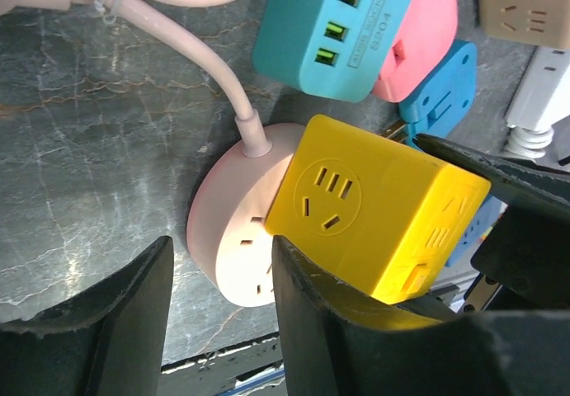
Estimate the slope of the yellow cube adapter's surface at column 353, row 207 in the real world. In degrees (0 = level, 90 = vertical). 87 degrees
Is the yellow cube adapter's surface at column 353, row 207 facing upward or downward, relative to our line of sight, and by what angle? 4 degrees up
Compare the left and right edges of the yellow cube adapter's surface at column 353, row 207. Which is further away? Left
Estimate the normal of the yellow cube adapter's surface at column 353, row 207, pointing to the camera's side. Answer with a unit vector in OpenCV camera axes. x=-0.60, y=-0.09, z=-0.79
